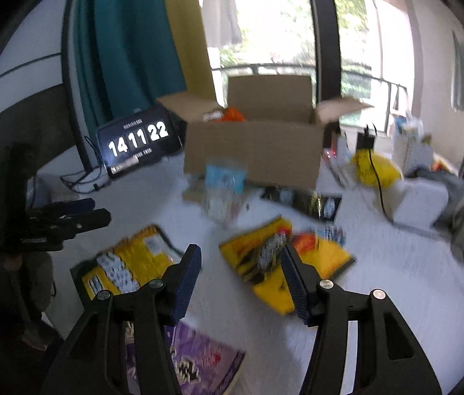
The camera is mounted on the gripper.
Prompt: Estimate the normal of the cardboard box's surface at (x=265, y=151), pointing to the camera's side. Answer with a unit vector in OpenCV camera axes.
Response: (-0.31, 0.19, -0.93)

